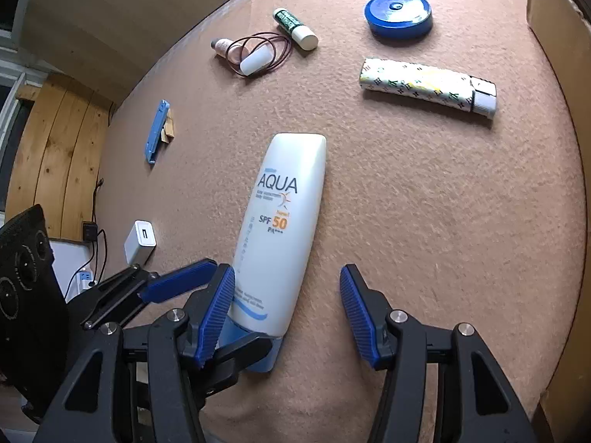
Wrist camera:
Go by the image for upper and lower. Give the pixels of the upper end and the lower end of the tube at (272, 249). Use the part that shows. (305, 130) and (239, 366)
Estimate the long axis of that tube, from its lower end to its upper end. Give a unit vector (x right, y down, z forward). [0.27, -0.96, 0.03]
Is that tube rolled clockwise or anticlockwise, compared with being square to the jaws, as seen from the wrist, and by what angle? clockwise by 16 degrees
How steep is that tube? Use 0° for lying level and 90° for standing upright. 5 degrees
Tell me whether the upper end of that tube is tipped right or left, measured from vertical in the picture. right
